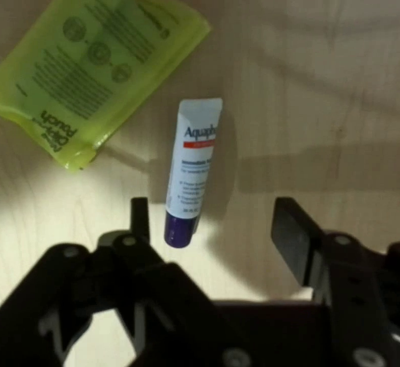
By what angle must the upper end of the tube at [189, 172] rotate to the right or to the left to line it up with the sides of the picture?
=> Turn it left by 10 degrees.
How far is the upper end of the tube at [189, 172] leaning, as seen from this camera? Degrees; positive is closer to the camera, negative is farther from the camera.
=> 25
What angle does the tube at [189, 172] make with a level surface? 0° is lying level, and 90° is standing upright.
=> 2 degrees.
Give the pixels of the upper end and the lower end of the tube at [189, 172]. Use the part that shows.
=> [203, 95] and [176, 247]
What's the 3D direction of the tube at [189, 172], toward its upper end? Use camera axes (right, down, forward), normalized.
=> [0.17, -0.89, -0.43]
